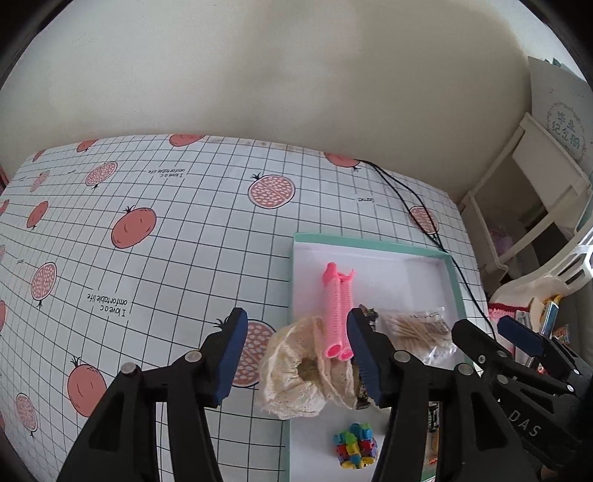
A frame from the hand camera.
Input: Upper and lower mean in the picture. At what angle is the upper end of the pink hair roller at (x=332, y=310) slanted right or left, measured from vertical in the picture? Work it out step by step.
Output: Ends: upper (x=331, y=262); lower (x=333, y=357)
Result: 2° left
